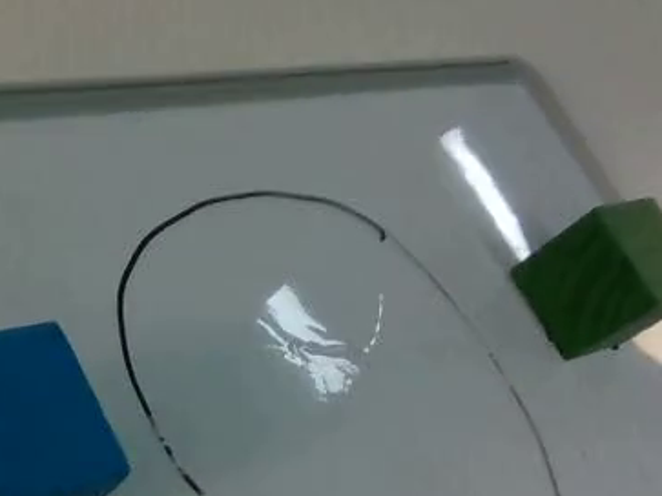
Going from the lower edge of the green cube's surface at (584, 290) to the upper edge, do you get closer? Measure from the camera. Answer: yep
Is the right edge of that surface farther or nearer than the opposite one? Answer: nearer
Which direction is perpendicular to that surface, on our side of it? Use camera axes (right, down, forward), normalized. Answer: (-0.63, 0.14, -0.76)
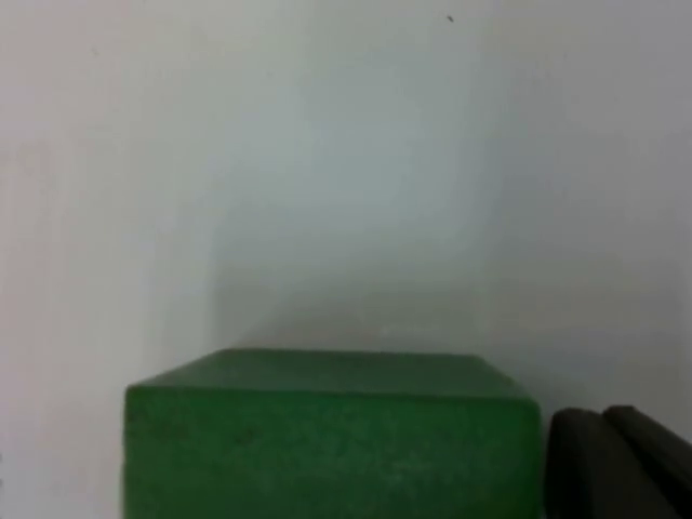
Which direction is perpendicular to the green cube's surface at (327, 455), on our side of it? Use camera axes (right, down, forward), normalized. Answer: (-0.07, -0.14, -0.99)
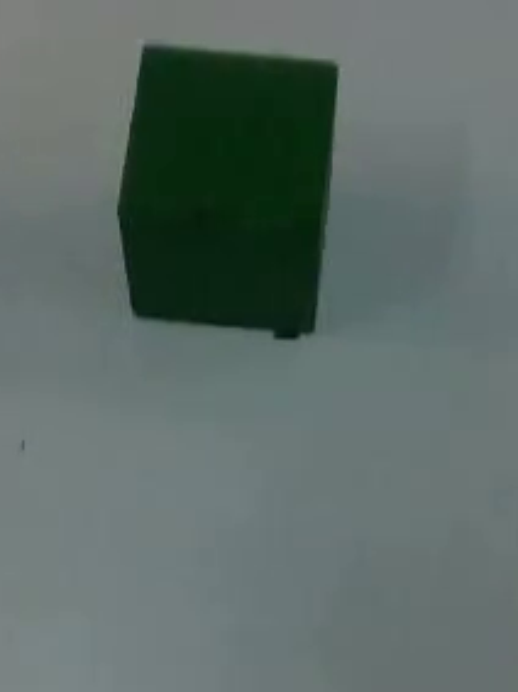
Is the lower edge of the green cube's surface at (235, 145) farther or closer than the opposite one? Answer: closer
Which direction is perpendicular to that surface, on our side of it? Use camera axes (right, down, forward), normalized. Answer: (-0.01, -0.49, -0.87)
